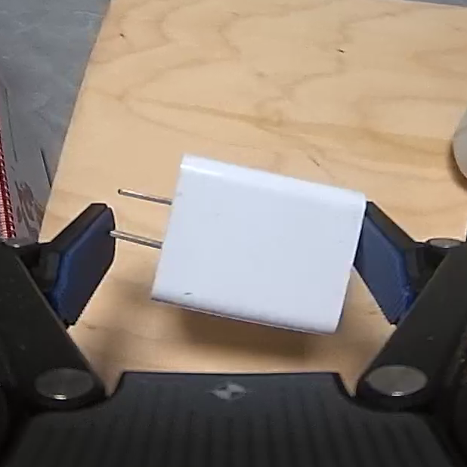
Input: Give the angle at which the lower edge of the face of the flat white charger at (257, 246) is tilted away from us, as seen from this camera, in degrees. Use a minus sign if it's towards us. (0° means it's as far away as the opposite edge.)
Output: 3
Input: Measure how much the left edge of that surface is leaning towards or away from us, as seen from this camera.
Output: 3 deg towards us
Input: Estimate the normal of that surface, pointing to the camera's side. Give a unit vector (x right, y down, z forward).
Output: [0.00, 0.02, -1.00]
